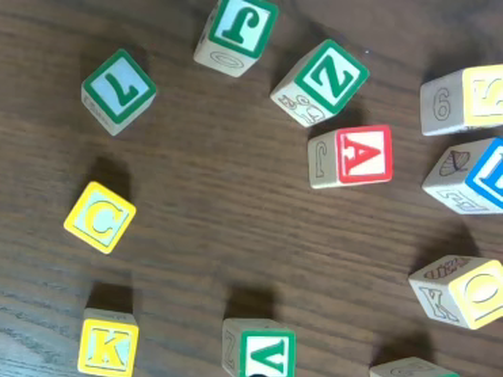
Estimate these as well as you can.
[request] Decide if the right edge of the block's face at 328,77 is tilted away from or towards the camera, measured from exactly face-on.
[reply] away
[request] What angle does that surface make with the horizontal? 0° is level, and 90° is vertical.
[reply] 2 degrees
